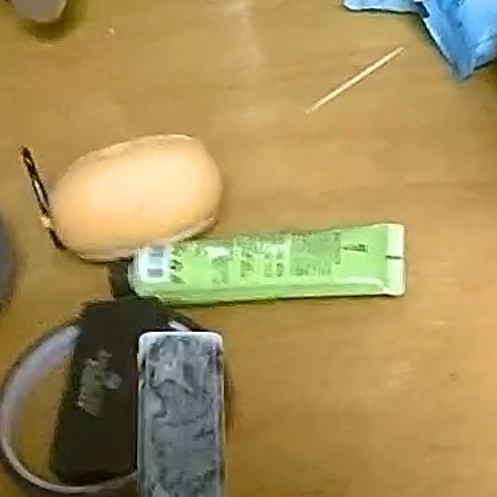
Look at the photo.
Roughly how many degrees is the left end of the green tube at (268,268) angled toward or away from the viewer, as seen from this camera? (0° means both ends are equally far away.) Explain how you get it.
Ends: left (131,281); right (405,257)
Axis, right to left (right, down, forward): [-0.99, 0.09, 0.11]
Result: Away by 5 deg
